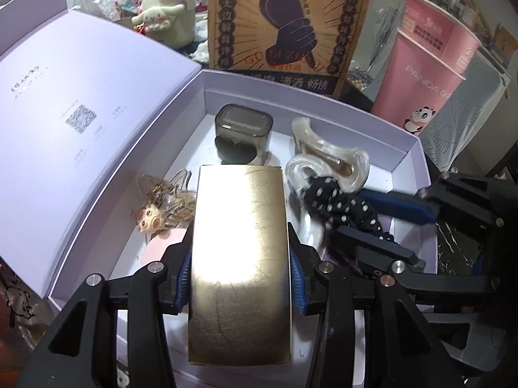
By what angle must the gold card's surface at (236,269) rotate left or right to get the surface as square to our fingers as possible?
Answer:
Turn it left by 2°
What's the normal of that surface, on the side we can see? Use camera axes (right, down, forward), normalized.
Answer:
x=0.12, y=-0.40, z=-0.91
